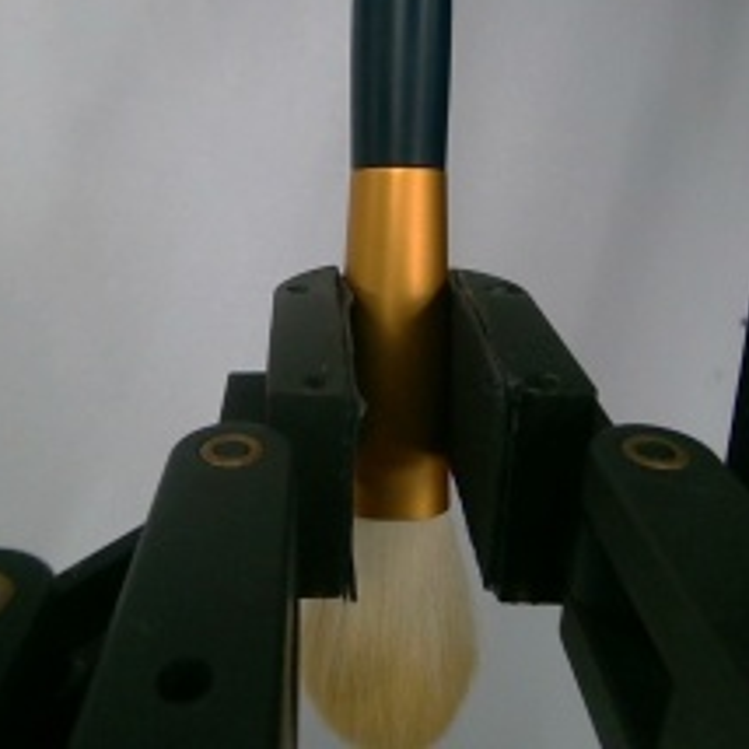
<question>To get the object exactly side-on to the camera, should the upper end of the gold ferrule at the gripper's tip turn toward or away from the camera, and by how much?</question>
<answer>Turn it 10° away from the camera</answer>
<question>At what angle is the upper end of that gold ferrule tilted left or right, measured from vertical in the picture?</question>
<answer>0°</answer>
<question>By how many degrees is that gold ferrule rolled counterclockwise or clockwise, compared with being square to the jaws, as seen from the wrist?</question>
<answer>1° counterclockwise</answer>
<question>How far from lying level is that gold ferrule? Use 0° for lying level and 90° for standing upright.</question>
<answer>20°</answer>
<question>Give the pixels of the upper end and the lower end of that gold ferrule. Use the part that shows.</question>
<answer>400,167 and 402,519</answer>
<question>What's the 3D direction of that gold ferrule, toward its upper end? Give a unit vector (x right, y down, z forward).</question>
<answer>(-0.01, -0.98, -0.21)</answer>
